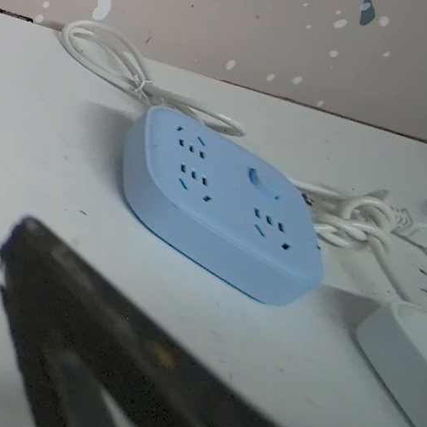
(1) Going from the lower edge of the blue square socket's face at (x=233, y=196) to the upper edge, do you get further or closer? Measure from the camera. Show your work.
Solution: Normal (right, down, forward): (0.61, -0.58, -0.54)
Result: further
